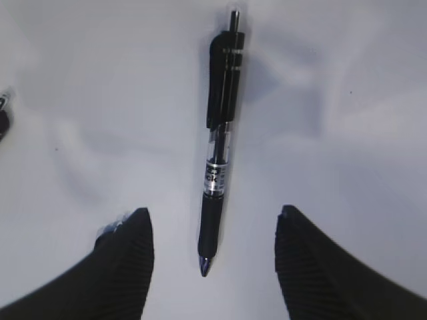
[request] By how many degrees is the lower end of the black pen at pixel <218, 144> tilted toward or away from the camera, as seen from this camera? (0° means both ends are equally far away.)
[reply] 21° away.
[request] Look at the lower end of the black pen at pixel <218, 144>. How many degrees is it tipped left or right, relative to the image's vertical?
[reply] 5° left.
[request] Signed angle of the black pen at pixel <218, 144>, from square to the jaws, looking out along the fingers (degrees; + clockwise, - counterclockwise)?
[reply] 5
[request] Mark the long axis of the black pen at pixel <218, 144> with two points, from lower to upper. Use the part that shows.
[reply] <205, 276> and <230, 10>
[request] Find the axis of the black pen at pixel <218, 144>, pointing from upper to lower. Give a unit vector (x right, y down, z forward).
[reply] x=-0.08, y=0.93, z=0.35
